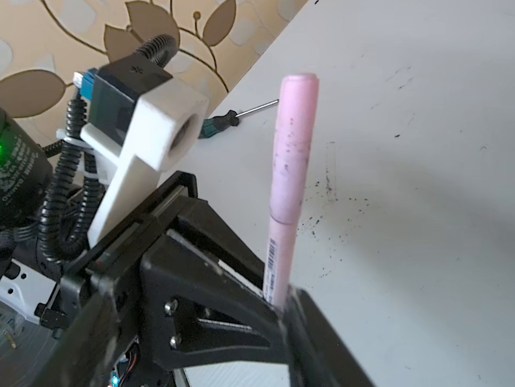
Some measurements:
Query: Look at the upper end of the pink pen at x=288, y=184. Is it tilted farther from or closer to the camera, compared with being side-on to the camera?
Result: closer
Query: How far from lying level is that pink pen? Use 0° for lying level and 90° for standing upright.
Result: 50°
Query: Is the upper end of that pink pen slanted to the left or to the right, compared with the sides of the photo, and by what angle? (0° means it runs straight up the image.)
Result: 6° right
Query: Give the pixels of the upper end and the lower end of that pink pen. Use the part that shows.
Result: x=300, y=72 and x=274, y=307
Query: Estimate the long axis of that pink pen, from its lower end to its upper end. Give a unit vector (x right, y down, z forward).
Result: x=0.08, y=-0.79, z=-0.60
